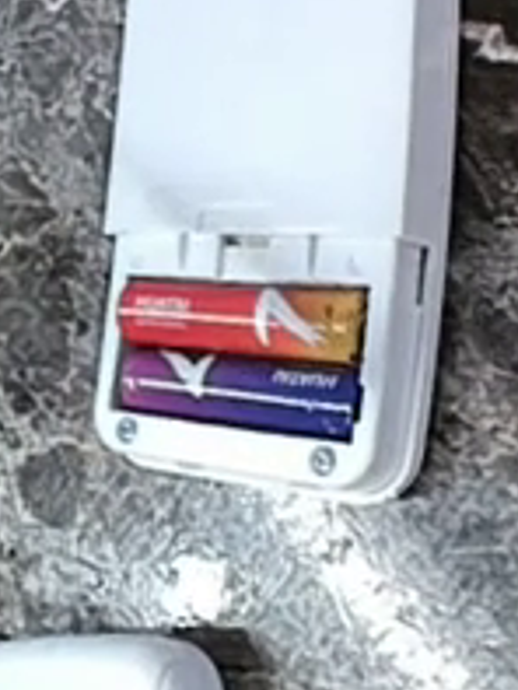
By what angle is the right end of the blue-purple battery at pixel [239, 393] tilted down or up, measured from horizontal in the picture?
down by 7 degrees
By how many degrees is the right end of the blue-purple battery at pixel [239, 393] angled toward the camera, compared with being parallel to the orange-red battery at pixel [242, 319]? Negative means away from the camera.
0
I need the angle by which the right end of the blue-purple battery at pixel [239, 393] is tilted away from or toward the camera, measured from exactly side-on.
toward by 34 degrees
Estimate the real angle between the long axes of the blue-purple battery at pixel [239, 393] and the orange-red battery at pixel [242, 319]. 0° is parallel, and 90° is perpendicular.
1 degree
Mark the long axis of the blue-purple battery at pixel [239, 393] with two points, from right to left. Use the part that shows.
[360, 407] and [118, 378]
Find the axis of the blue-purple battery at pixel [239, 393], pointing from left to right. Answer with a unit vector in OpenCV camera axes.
(0.84, 0.08, -0.54)
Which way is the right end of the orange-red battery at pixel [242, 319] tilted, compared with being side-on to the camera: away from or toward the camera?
toward
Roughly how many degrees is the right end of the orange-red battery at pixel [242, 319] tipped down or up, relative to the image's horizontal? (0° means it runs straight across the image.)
down by 3 degrees
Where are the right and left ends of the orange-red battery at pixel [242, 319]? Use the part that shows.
[365, 325] and [119, 312]
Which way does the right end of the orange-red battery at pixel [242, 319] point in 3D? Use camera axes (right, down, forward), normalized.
(0.83, 0.06, -0.55)
